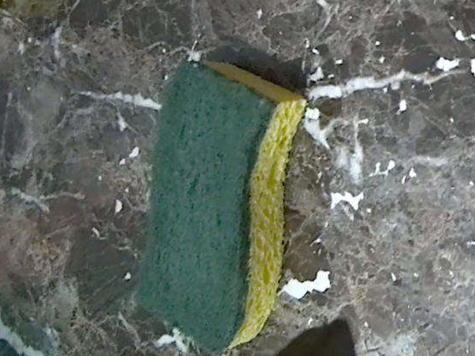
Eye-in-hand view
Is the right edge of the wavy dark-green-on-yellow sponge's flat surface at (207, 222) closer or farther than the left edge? closer
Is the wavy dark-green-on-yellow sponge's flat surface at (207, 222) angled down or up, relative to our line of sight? down
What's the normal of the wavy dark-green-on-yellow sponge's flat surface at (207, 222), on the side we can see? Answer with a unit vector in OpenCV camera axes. (-0.80, 0.11, -0.59)
